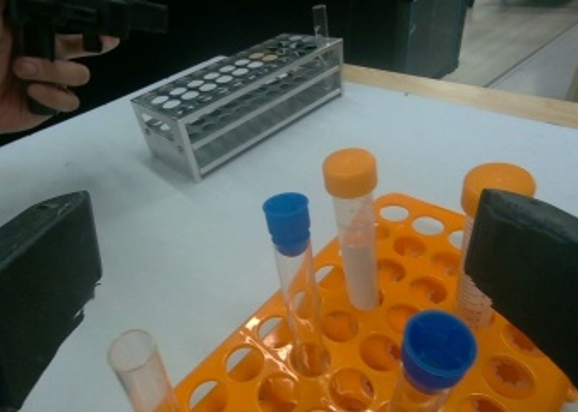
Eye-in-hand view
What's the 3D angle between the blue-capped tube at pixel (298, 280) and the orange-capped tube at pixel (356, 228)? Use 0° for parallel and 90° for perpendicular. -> 6 degrees
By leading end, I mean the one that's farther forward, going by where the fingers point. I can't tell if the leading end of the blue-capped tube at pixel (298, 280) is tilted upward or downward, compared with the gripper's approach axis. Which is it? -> Down
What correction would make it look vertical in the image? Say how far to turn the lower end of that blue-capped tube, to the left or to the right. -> Turn it 9 degrees left
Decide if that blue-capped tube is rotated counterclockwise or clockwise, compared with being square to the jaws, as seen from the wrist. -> CCW
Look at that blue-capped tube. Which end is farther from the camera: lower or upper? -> Lower
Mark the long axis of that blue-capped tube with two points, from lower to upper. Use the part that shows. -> (312, 375) and (284, 193)
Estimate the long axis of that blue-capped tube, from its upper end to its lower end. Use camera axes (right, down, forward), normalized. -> [0.12, 0.83, 0.55]
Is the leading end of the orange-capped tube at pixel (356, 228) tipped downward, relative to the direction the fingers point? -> Yes
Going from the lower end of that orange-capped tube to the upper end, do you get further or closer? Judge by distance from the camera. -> Closer
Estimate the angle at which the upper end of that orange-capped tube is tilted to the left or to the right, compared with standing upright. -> 6 degrees left
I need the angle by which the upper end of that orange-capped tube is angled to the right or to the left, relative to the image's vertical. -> 7 degrees left
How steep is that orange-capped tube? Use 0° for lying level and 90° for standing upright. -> 84 degrees
